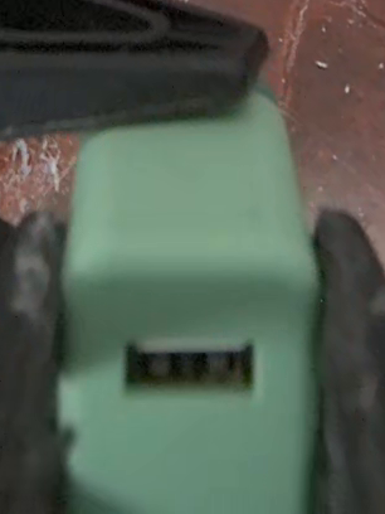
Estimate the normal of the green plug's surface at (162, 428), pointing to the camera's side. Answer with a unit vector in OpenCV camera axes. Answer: [0.03, 0.47, -0.88]
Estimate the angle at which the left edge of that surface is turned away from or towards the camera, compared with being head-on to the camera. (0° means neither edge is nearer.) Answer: 0 degrees
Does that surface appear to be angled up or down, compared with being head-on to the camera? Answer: down
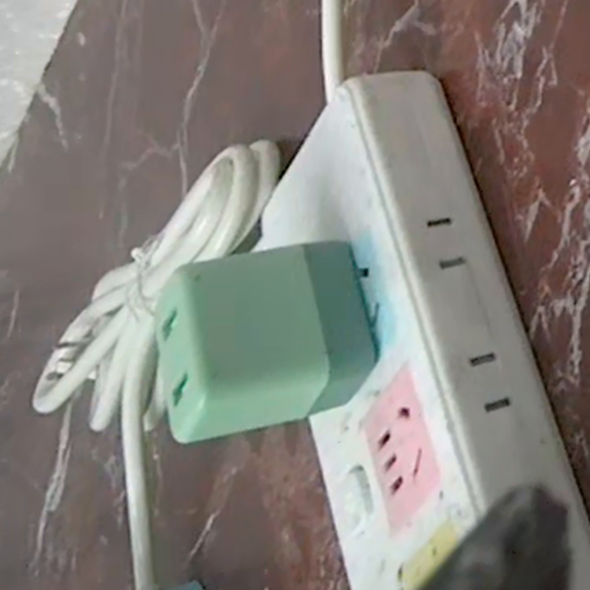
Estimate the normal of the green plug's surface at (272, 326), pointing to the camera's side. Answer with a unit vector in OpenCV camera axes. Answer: [0.28, -0.45, -0.84]
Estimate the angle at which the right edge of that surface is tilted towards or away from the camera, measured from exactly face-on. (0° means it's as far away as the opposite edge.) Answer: 18 degrees away from the camera
